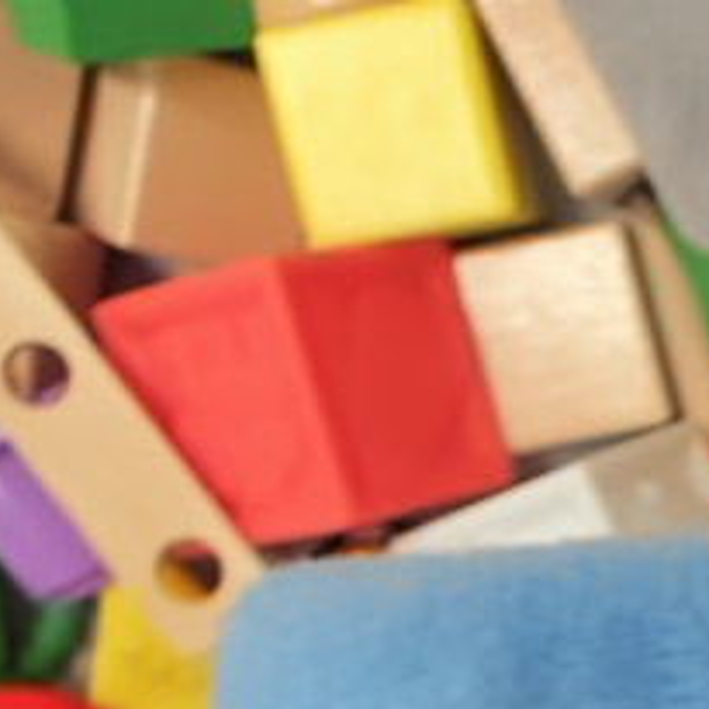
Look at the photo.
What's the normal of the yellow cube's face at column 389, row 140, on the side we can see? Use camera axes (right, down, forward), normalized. x=-0.30, y=0.01, z=-0.96
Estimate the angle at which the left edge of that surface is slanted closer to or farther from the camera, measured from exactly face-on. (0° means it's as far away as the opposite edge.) farther by 16°
